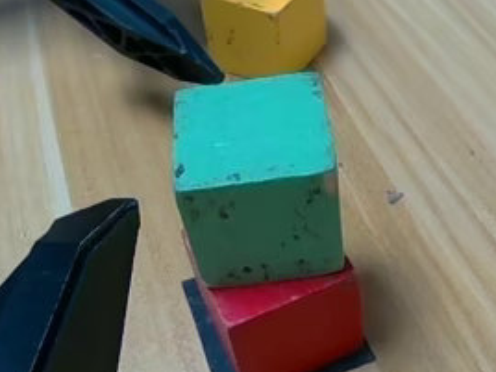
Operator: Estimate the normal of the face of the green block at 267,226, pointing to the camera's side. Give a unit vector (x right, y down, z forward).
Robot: x=0.05, y=0.69, z=-0.72
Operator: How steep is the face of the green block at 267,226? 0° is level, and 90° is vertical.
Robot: 88 degrees.
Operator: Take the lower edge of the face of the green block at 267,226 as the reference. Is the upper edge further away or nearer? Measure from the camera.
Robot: Nearer.
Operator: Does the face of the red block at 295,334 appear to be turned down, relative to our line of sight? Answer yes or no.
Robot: Yes.
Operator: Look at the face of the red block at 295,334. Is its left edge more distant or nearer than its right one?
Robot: Nearer.
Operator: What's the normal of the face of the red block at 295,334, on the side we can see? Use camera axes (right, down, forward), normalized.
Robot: x=0.36, y=0.60, z=-0.72
